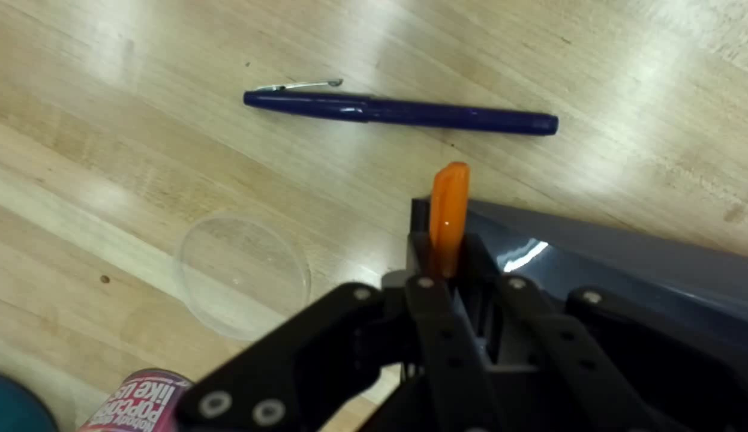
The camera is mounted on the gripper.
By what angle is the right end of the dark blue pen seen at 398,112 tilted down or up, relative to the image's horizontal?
Down by 5°.

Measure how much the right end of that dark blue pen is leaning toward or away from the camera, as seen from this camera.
Toward the camera by 4°.

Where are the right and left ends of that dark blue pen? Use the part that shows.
557,127 and 243,97

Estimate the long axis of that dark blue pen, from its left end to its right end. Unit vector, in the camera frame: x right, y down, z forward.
[0.99, 0.12, -0.08]

